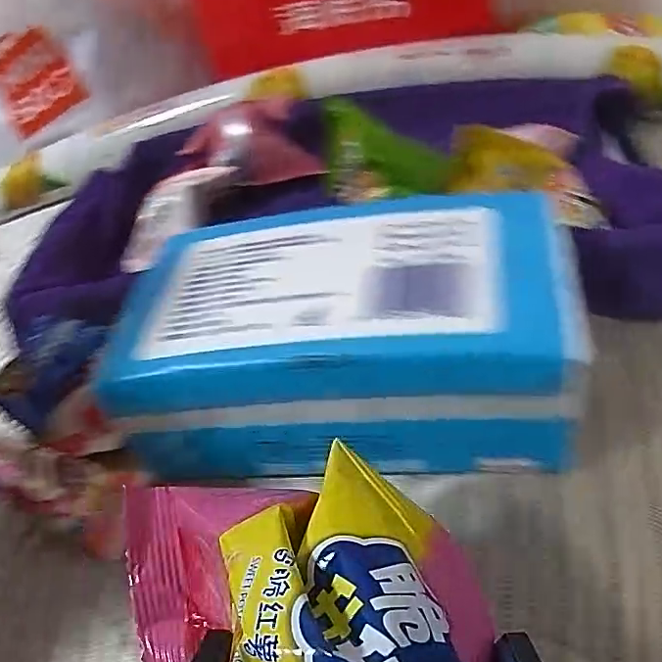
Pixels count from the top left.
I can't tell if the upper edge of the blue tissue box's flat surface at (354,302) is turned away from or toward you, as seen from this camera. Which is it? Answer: Away.
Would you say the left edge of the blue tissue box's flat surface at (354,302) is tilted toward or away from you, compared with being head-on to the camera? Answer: Away.
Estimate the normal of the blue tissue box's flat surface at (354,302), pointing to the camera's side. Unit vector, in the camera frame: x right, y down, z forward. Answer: x=-0.25, y=-0.70, z=-0.67
